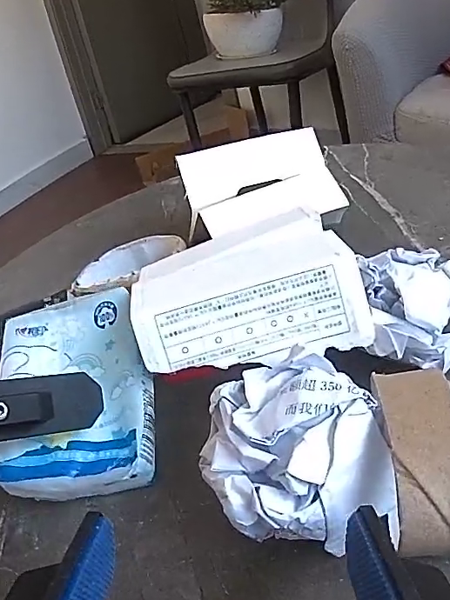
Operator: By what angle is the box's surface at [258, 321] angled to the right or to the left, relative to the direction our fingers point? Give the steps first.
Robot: Normal (right, down, forward): (0.00, 0.03, -1.00)
Fingers: (0.00, -0.11, 0.99)
Result: 0 deg
